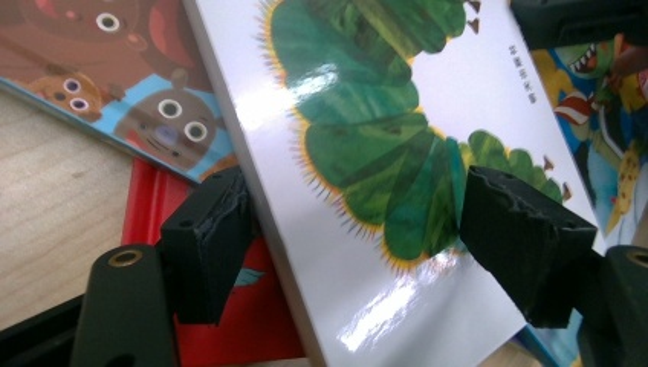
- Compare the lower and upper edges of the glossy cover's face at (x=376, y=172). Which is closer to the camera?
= lower
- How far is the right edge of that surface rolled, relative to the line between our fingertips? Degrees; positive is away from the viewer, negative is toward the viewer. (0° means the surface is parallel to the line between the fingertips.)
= 23
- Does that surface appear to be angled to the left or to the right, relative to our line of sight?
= right
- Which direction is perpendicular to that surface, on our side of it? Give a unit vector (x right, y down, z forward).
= [0.39, -0.16, -0.91]
